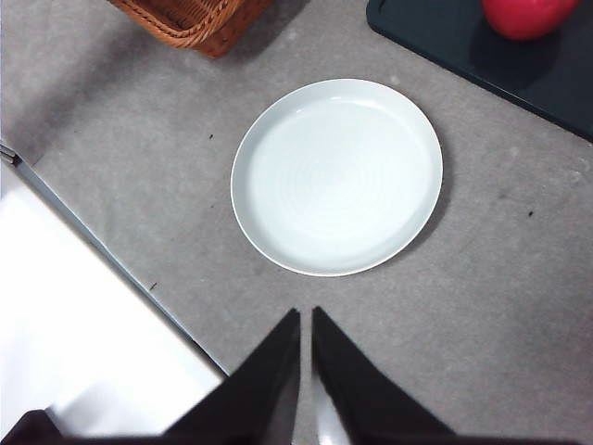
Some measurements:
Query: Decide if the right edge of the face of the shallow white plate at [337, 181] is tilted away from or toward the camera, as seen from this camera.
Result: toward
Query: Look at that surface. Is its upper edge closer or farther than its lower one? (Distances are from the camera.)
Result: farther
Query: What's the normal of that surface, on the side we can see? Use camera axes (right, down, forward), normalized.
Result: [-0.25, -0.30, -0.92]
